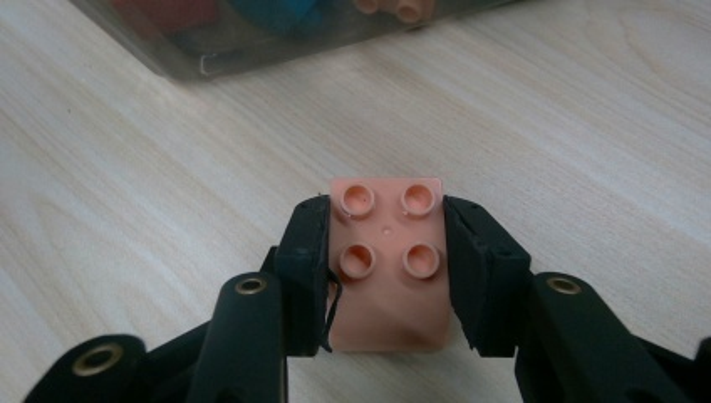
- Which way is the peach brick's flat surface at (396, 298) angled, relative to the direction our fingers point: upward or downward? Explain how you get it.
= Normal (right, down, forward): [0.01, -0.25, -0.97]
Fingers: [-0.01, -0.30, 0.96]
Result: upward
